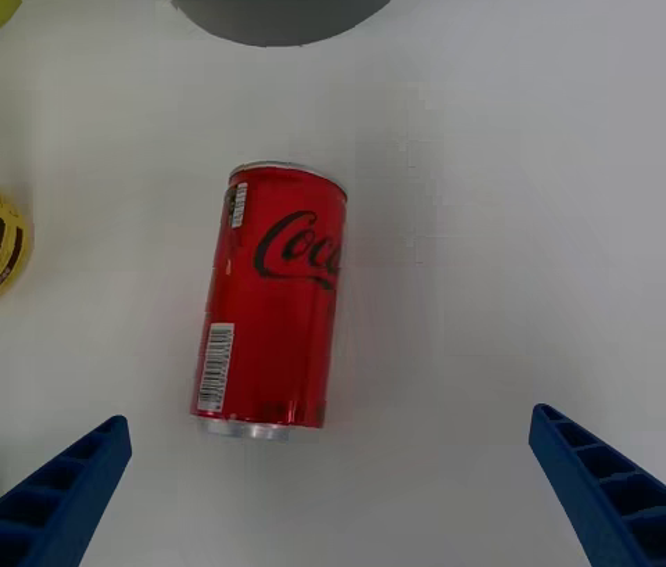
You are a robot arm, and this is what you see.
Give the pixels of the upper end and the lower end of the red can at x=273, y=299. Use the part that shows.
x=290, y=164 and x=256, y=437
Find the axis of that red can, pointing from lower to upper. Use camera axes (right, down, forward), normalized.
(0.10, -0.97, 0.21)
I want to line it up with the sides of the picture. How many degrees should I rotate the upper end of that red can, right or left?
turn it 7° left
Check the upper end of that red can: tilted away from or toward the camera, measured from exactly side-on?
away from the camera
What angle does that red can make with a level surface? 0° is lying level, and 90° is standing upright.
1°
